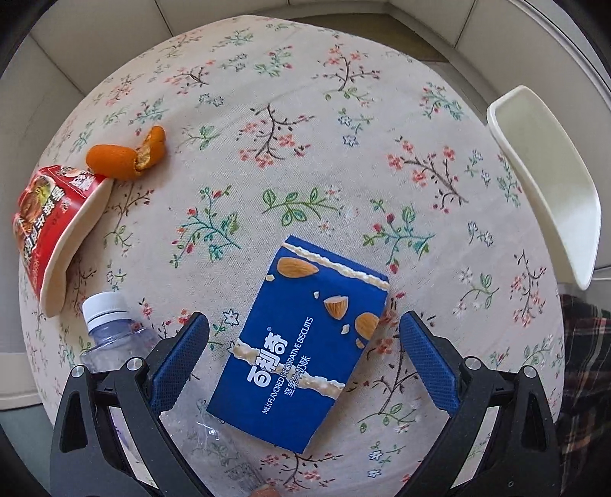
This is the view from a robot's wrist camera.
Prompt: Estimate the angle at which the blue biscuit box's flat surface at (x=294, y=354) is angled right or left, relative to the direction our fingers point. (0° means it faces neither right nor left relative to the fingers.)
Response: left by 3°

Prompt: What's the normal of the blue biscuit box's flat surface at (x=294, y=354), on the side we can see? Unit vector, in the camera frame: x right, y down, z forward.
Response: [-0.03, -0.21, -0.98]

